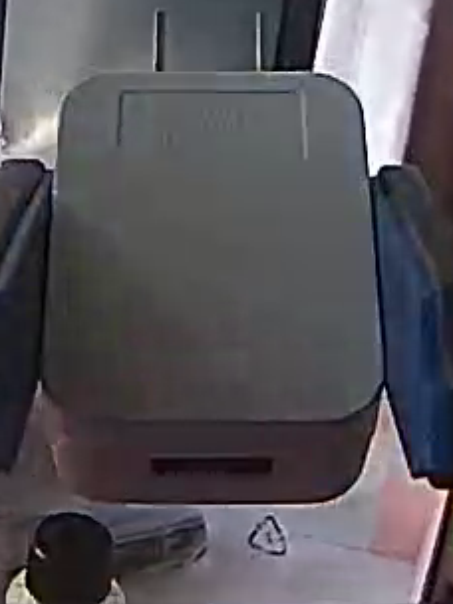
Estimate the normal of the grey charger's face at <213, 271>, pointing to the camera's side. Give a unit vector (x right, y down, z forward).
[0.02, -0.50, -0.86]
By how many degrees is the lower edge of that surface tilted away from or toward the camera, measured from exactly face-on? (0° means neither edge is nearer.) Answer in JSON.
{"direction": "toward", "degrees": 31}
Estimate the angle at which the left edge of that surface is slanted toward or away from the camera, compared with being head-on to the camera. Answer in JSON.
{"direction": "toward", "degrees": 1}
